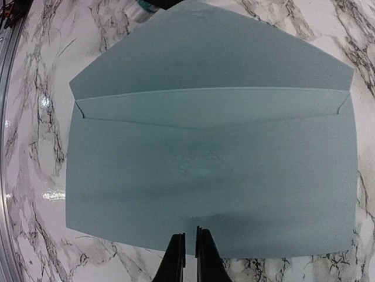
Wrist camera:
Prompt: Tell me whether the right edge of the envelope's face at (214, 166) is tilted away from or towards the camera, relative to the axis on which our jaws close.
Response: towards

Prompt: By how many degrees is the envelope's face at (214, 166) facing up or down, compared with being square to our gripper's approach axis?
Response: 34° up

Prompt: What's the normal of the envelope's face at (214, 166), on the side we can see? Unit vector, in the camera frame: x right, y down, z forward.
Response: (-0.20, -0.13, -0.97)

